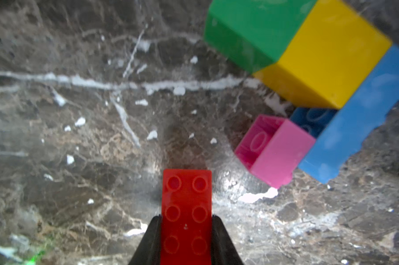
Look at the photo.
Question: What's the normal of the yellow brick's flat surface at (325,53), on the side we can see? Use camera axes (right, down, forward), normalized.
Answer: [0.05, 0.19, -0.98]

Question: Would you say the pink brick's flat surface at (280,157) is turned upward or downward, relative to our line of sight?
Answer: Down.

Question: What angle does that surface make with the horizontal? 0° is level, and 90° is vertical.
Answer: 1 degree.

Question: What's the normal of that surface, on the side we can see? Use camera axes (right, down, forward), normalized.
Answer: [0.03, 0.19, -0.98]

